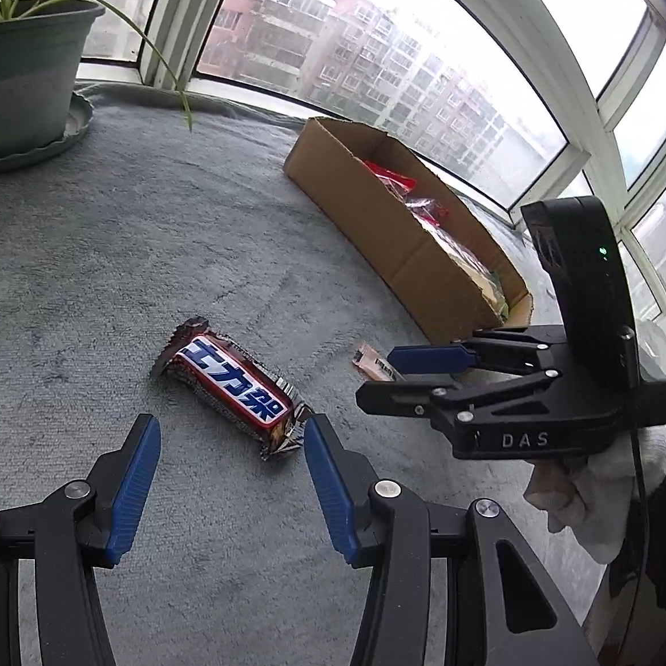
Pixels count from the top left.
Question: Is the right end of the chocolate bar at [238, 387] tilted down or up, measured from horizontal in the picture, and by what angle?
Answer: down by 38°

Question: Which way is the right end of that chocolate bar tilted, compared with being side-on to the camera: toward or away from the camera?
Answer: away

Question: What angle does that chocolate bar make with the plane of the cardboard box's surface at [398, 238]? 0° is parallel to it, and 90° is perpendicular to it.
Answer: 23°

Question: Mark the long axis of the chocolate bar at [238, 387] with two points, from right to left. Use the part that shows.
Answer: [306, 439] and [172, 333]

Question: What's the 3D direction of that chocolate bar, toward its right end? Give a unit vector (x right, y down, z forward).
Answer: [0.74, 0.63, 0.24]

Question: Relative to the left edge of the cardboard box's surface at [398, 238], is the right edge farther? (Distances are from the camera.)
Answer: no

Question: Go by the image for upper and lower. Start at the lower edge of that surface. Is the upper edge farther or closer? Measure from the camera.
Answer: closer

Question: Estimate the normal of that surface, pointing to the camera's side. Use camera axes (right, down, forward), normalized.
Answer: [-0.63, 0.38, -0.67]

